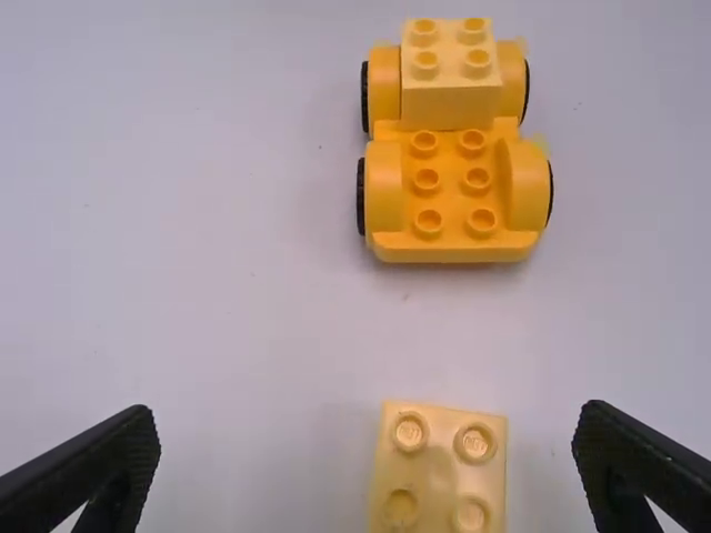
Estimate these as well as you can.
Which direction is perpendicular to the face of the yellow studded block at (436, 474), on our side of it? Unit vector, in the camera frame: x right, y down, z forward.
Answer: x=-0.07, y=-0.43, z=-0.90
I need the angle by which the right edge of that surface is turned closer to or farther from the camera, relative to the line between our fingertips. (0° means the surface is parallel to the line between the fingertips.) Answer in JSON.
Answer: {"direction": "closer", "degrees": 2}
